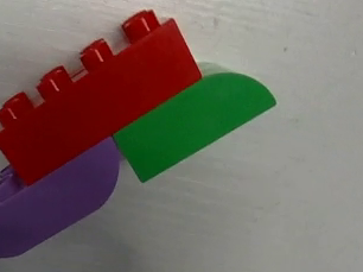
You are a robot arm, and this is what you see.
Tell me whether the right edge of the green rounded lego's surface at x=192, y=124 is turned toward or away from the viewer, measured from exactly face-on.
away from the viewer
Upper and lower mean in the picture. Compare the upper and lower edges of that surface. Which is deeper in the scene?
the lower edge
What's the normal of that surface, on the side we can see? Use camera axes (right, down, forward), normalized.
x=0.19, y=0.23, z=-0.96
